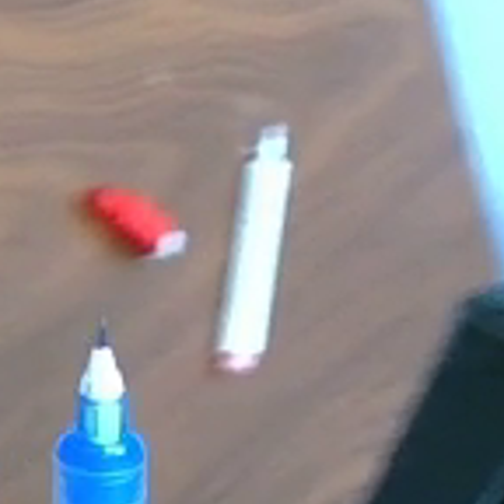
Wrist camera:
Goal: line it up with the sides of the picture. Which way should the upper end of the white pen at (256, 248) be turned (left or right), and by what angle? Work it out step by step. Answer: Ends: upper (275, 123); lower (237, 371)
Result: turn it left by 9 degrees
